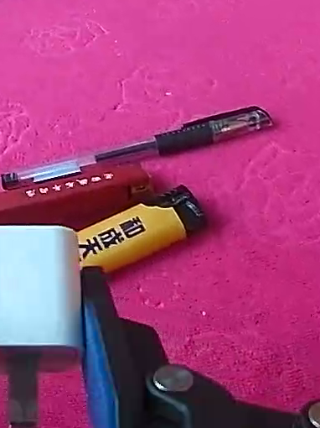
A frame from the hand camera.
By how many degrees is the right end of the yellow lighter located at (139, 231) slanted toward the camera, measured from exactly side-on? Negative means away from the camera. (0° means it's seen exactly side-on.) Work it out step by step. Ends: right (199, 201); left (79, 259)
Axis, left to right (right, down, forward): [0.87, -0.42, 0.28]
Result: -13
